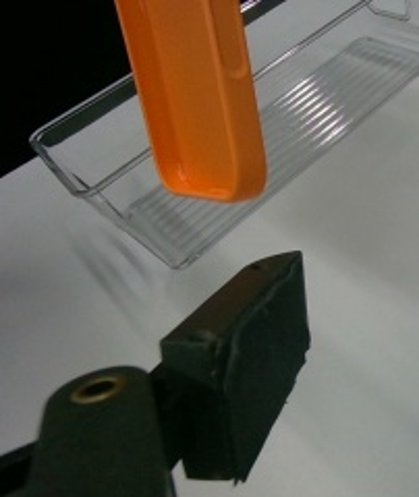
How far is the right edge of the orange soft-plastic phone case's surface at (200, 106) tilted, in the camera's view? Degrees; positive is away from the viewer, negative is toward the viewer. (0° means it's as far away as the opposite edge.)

-57

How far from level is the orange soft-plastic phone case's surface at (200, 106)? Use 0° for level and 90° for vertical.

55°

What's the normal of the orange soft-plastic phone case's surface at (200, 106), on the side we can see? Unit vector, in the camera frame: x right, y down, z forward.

[-0.82, 0.29, -0.50]

